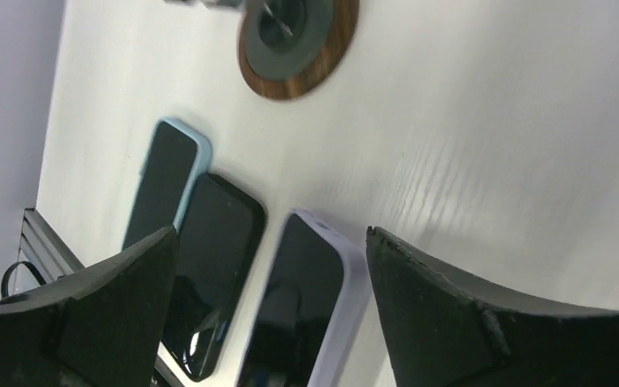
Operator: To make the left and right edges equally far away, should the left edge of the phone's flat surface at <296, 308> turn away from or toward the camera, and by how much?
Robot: Turn it 39° toward the camera
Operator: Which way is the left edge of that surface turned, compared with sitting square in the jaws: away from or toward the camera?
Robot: Away from the camera
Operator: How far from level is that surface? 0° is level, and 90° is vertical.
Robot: 1°
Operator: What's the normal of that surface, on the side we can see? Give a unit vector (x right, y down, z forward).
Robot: [-0.58, -0.02, -0.81]
